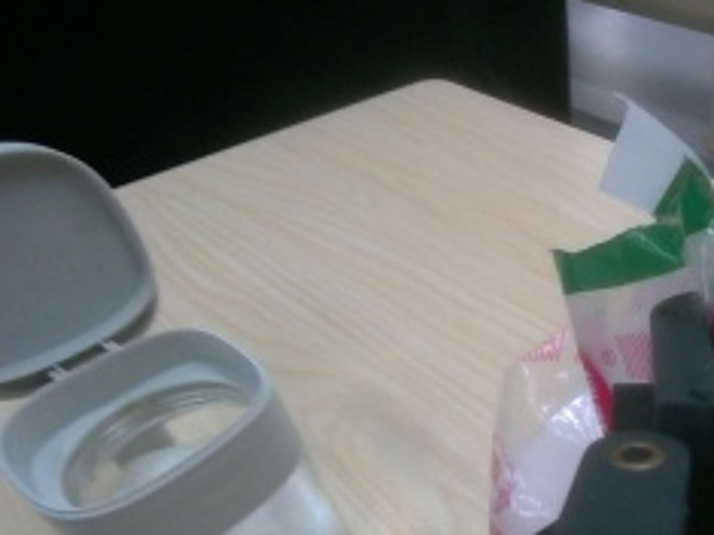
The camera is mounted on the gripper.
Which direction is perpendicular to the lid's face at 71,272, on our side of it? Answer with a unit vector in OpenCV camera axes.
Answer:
(0.58, 0.31, -0.75)
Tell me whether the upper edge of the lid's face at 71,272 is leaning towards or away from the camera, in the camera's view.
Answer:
towards
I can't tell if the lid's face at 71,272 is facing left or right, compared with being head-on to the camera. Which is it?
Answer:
right
